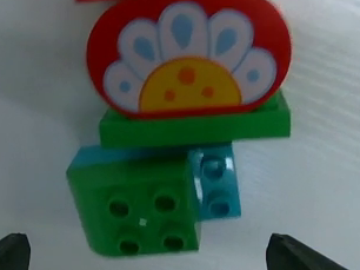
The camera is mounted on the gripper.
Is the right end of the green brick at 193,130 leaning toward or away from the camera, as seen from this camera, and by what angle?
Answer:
toward by 6°
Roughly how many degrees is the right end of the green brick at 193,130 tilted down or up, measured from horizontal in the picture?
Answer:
up by 4°
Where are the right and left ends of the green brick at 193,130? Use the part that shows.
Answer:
290,123 and 100,137
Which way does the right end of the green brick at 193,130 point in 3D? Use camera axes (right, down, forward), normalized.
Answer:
x=0.99, y=-0.07, z=-0.13
